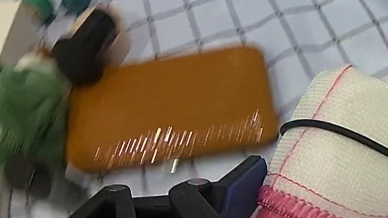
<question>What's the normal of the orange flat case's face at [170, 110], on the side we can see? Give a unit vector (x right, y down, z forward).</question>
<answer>[-0.19, -0.39, -0.90]</answer>
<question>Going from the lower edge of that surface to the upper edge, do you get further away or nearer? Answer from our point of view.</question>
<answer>further away</answer>
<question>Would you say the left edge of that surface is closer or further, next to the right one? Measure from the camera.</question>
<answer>further</answer>
